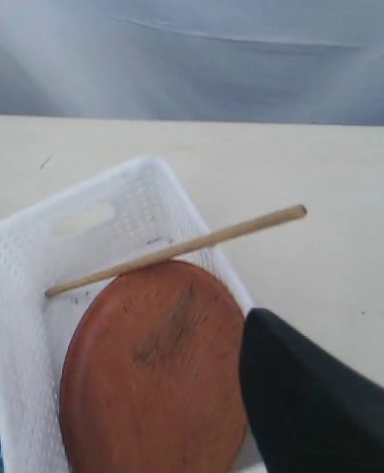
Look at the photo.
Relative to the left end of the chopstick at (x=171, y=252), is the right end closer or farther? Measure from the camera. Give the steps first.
Ends: right (x=305, y=208); left (x=45, y=294)
Axis, left to right (right, down, forward): x=0.76, y=-0.27, z=-0.59
Result: Closer
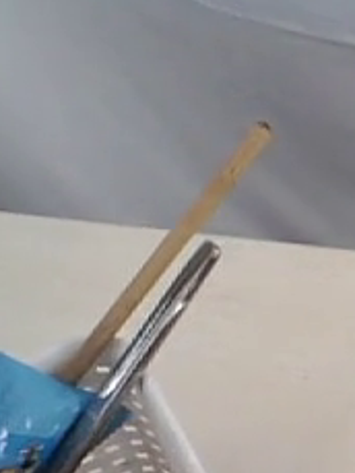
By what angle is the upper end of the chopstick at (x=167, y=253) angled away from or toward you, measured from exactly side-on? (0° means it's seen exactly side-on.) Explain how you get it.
Ends: upper (x=268, y=125); lower (x=64, y=381)
Axis, lower to upper (right, down, forward): x=0.59, y=-0.75, z=-0.29
Result: 18° toward
